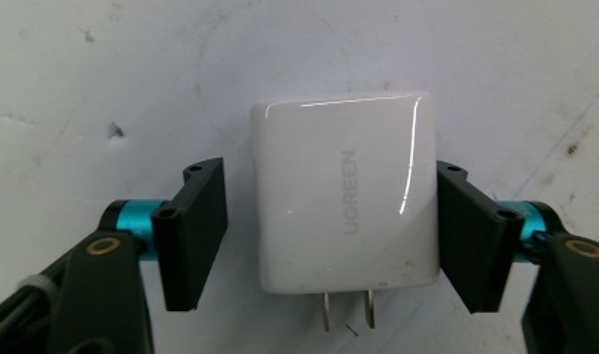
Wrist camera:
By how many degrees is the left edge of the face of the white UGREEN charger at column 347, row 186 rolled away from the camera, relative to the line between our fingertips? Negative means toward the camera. 0
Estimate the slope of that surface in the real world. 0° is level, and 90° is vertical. 1°
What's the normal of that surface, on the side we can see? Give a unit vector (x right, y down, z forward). (0.03, 0.04, -1.00)
